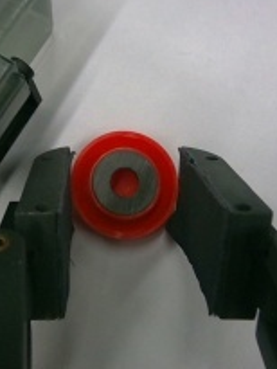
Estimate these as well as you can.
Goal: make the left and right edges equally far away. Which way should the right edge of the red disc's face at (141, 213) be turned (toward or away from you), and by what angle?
Turn it toward me by 6 degrees.

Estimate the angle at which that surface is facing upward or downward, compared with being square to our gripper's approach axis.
Up by 22 degrees.

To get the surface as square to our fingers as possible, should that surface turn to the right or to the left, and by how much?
Turn it right by 1 degree.

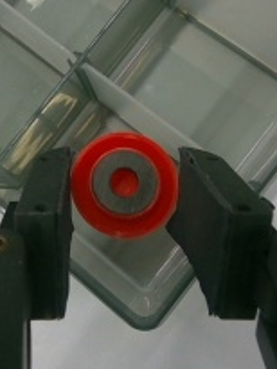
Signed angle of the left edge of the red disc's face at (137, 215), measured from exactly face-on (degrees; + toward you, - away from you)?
3

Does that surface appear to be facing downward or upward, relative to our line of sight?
Down.

